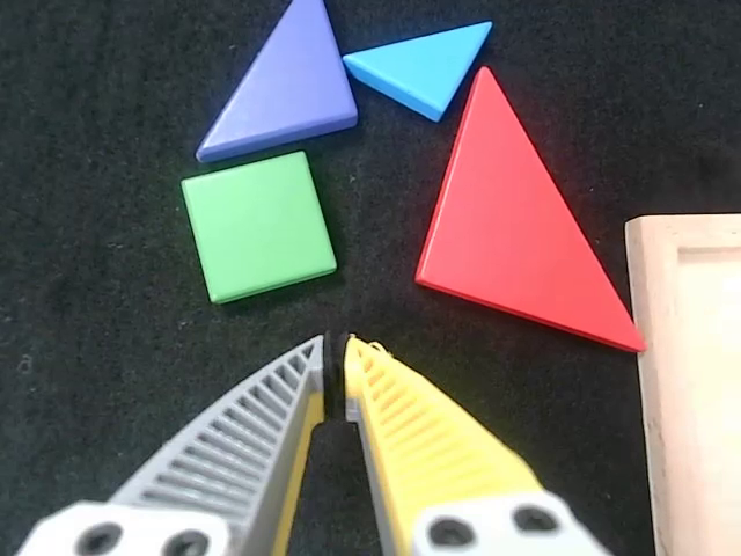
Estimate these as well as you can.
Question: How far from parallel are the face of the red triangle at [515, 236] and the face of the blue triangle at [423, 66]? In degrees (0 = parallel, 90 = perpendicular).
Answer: 1°

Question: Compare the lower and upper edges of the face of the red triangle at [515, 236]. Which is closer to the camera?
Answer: the lower edge

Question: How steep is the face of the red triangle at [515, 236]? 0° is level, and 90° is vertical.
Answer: 1°

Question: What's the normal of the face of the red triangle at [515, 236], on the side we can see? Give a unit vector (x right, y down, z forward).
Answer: [0.02, -0.19, -0.98]

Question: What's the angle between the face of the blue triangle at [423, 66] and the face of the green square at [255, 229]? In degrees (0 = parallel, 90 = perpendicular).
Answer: 3°

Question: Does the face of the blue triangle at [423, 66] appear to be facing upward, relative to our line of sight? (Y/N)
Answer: Y

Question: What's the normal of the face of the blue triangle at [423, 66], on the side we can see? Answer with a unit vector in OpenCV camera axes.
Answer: [0.01, -0.19, -0.98]

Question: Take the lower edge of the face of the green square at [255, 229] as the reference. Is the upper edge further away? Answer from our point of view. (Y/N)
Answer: Y

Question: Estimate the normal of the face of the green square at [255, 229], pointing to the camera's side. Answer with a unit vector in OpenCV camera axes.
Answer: [0.04, -0.14, -0.99]

